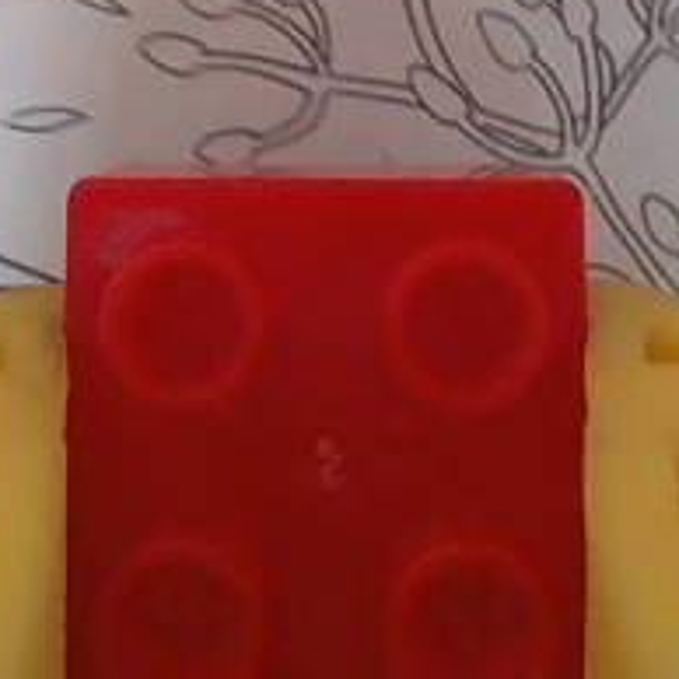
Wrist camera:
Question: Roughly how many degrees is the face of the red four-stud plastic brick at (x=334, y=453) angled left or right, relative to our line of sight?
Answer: 0 degrees

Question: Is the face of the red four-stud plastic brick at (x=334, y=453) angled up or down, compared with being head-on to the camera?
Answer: down

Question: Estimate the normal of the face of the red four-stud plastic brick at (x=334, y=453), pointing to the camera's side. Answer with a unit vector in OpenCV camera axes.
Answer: [0.00, 0.15, -0.99]

